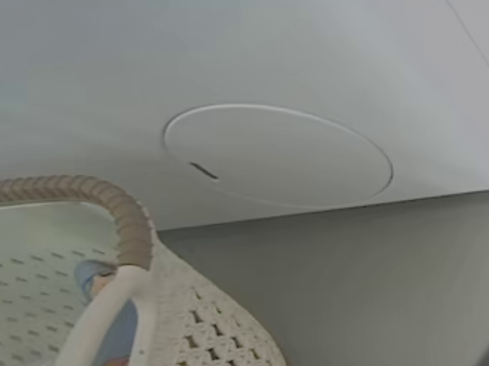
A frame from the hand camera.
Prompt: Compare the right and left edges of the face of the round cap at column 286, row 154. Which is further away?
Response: left

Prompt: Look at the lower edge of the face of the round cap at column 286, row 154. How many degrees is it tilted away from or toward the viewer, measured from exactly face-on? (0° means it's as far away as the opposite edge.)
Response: 61° away

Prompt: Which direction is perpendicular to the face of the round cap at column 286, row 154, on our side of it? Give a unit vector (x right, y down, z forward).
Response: (-0.24, 0.86, -0.44)

